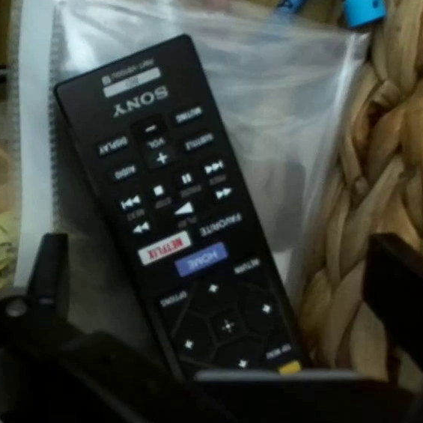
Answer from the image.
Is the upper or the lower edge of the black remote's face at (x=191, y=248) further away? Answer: Lower
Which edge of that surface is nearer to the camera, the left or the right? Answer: Left
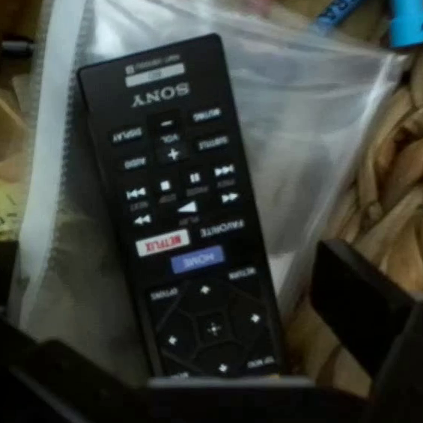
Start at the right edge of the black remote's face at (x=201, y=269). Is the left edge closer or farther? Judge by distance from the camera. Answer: Closer
